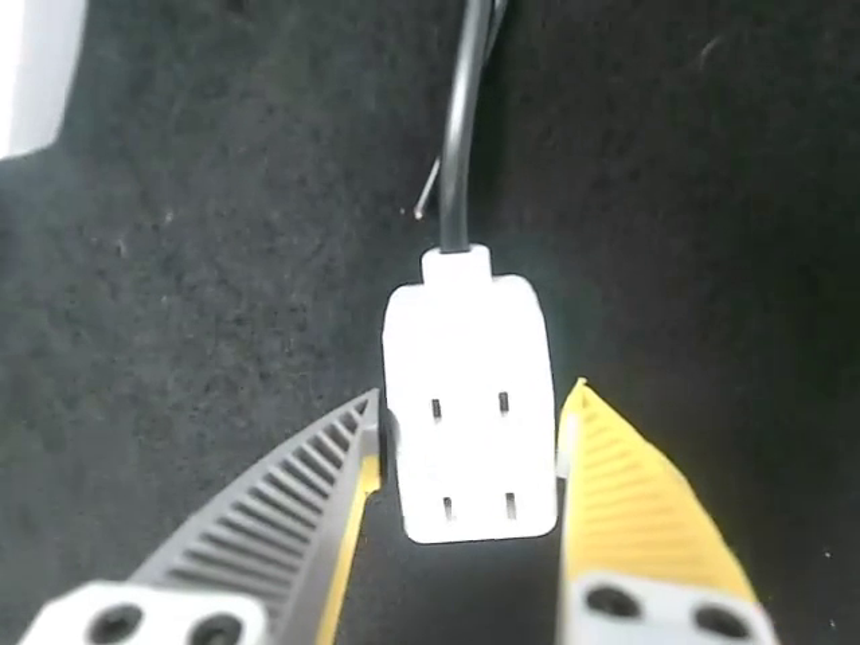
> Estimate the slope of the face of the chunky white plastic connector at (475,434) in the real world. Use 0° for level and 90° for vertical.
10°
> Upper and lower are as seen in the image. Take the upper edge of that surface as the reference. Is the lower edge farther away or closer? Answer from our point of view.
Farther away
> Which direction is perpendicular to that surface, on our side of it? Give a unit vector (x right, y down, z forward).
x=0.06, y=0.23, z=-0.97
